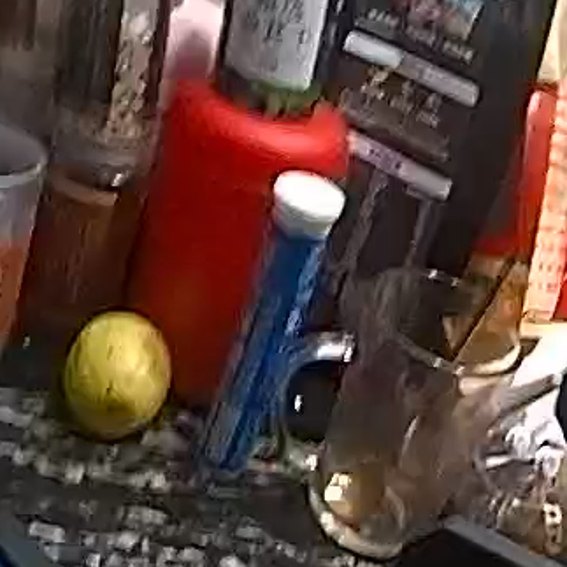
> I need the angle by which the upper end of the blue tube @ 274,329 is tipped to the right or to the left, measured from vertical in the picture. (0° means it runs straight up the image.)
18 degrees right
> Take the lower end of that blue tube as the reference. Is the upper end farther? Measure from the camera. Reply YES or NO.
NO
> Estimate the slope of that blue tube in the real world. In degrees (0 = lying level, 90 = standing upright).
89 degrees
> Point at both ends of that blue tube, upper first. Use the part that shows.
317,176 and 220,479
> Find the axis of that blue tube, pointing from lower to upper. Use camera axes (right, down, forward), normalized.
x=0.28, y=-0.86, z=-0.44
